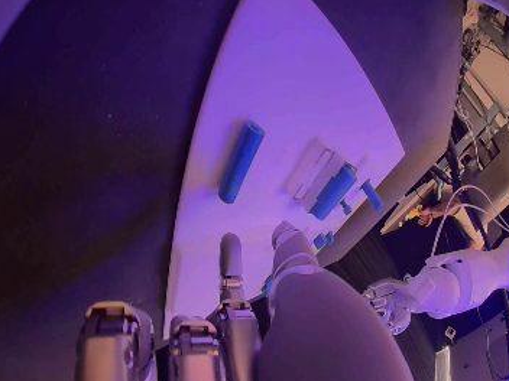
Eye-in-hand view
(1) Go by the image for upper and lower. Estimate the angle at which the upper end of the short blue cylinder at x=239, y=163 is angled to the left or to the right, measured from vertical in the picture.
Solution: Right by 22°.
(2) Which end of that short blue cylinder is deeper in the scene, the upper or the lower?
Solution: Lower.
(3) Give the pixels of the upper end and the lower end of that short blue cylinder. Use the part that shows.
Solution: x=256, y=124 and x=224, y=201
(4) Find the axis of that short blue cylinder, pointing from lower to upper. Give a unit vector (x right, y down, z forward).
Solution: [0.45, -0.76, -0.47]
